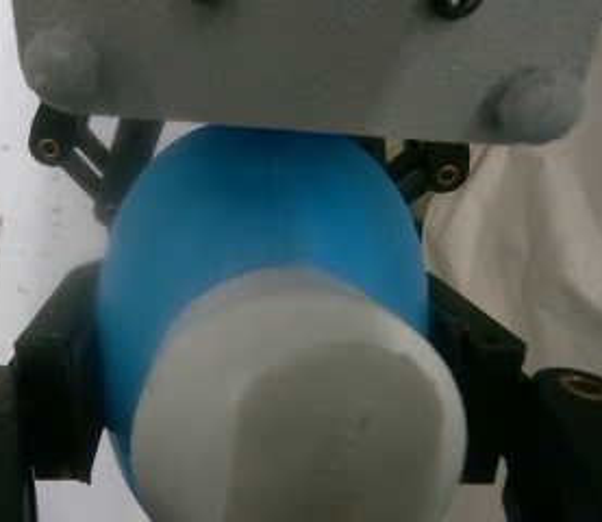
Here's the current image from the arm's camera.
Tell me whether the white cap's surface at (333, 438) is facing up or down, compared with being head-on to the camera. Down.
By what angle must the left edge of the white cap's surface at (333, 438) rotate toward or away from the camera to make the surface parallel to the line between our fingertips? Turn it 3° away from the camera.
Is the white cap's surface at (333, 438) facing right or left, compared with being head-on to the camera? Right.
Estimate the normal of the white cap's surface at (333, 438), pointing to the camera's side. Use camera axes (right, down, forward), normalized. x=0.26, y=0.17, z=-0.95
